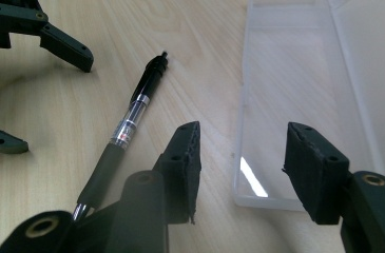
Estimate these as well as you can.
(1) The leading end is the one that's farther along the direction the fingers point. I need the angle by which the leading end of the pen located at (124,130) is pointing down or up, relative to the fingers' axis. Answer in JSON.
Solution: {"direction": "up", "degrees": 38}
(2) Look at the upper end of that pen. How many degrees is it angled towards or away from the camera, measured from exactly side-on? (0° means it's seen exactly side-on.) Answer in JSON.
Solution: {"direction": "away", "degrees": 28}
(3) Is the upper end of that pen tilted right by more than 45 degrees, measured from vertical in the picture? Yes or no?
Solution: No
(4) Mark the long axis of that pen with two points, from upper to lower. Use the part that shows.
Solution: (164,51) and (79,222)
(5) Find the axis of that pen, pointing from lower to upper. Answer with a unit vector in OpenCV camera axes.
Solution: x=0.25, y=-0.82, z=0.52
